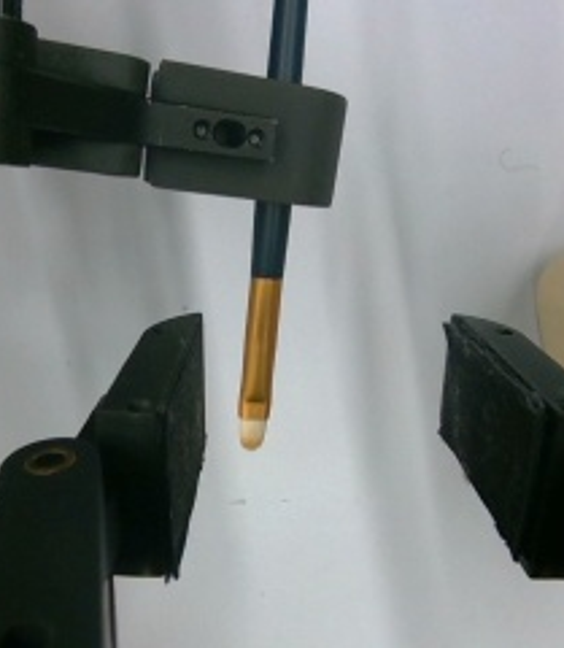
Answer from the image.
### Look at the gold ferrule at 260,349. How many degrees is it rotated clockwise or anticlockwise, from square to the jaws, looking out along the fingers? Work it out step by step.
Ends: lower 253,420; upper 266,278
Axis, upper to lower (right, down, forward): (-0.10, 0.94, 0.34)
Fingers: (-0.02, -0.31, 0.95)
Result: Clockwise by 5 degrees

